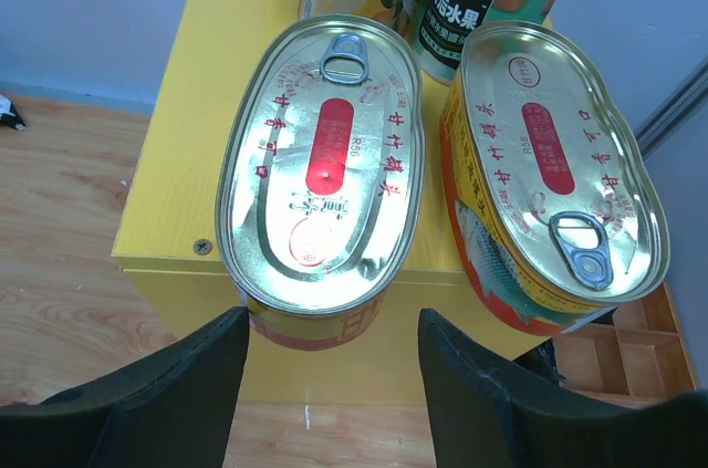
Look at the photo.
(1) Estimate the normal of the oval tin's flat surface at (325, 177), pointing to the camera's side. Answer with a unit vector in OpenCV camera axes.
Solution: [0.08, -0.52, -0.85]
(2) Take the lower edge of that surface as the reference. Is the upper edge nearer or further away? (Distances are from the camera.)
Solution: Further away
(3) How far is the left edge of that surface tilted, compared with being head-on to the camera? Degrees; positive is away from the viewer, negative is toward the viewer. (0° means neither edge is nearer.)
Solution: -2
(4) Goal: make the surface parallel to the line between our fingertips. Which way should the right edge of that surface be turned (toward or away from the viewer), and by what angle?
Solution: Turn it toward the viewer by 4 degrees
